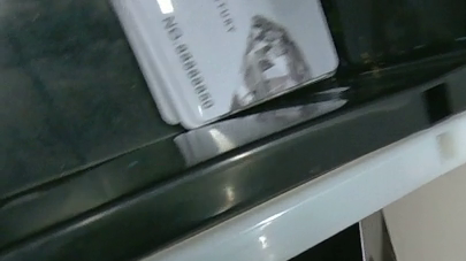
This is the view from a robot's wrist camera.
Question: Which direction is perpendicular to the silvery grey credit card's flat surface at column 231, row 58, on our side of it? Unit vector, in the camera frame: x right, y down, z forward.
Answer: (0.37, -0.02, -0.93)

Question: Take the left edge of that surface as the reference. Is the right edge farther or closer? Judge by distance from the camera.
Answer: Farther

